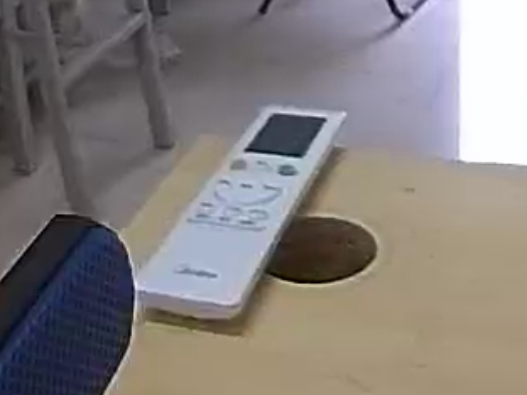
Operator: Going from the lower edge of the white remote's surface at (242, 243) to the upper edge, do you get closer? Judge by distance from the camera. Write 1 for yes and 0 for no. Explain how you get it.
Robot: Normal (right, down, forward): (-0.08, -0.86, -0.51)
Result: 0
